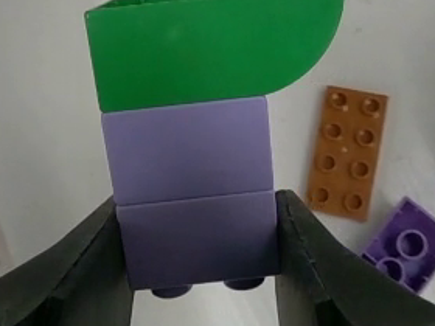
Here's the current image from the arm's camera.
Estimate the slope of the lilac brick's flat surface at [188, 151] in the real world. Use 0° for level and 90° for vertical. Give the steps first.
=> Normal (right, down, forward): [-0.02, 0.40, -0.92]
Up: [-0.13, -0.17, -0.98]
Result: 34 deg
